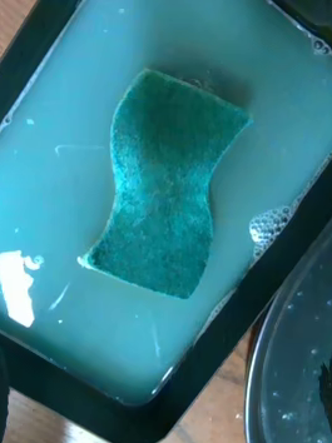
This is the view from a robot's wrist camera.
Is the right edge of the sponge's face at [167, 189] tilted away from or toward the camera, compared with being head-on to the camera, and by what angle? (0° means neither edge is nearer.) 5 degrees away
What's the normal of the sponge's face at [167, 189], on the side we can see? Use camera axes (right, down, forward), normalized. (0.08, 0.14, -0.99)
